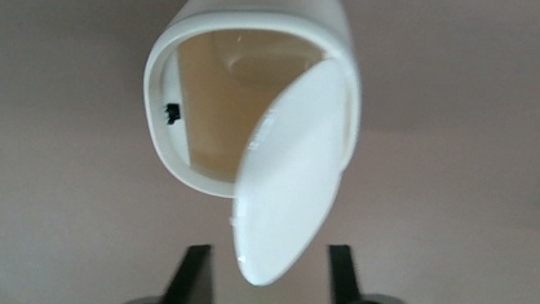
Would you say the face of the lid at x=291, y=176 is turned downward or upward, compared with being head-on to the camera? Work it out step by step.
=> Normal (right, down, forward): x=0.85, y=0.22, z=-0.48
Result: Down
